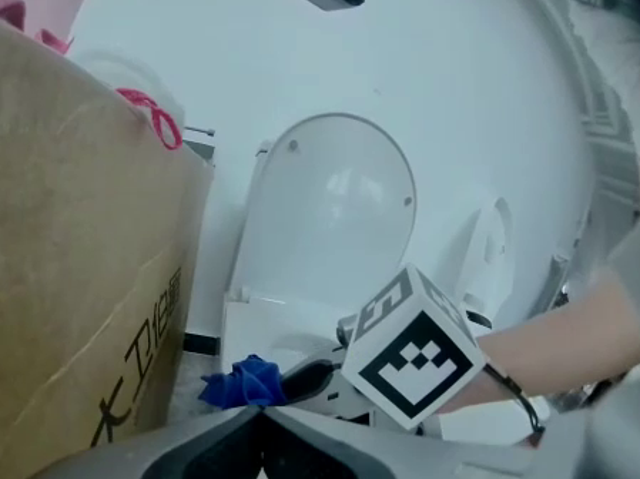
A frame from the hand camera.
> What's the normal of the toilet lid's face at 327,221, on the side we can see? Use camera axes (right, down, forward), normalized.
(0.38, 0.18, -0.91)
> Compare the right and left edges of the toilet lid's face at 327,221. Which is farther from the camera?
the right edge
